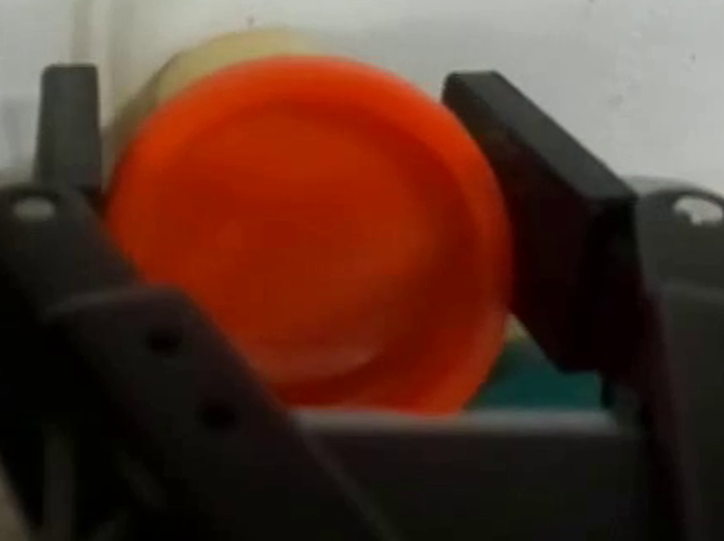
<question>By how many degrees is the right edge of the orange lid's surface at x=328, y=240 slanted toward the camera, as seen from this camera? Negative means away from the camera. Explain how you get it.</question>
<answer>Normal (right, down, forward): (0.18, 0.24, -0.95)
Result: -9</answer>
